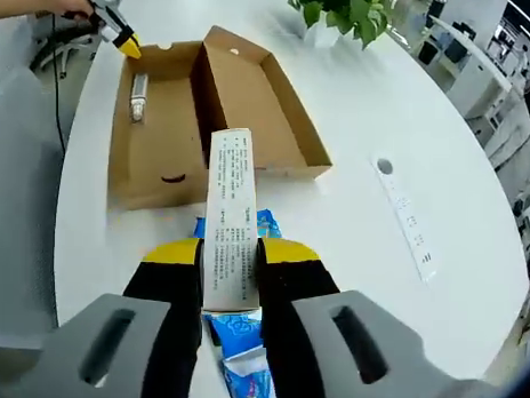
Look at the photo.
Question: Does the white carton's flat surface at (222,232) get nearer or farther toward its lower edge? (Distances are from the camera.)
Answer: Nearer.

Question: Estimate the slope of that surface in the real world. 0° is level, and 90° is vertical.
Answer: 8 degrees.

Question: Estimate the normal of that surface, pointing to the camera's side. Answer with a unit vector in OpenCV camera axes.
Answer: (0.07, -0.41, -0.91)

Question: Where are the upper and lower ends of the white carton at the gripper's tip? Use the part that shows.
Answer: (234,129) and (227,311)

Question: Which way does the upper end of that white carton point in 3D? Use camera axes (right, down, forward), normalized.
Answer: (-0.04, -0.91, 0.41)

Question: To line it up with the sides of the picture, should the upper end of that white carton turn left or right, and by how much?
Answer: Turn it 2 degrees left.

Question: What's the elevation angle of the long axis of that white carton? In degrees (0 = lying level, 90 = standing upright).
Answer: 0 degrees.

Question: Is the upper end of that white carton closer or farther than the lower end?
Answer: Farther.

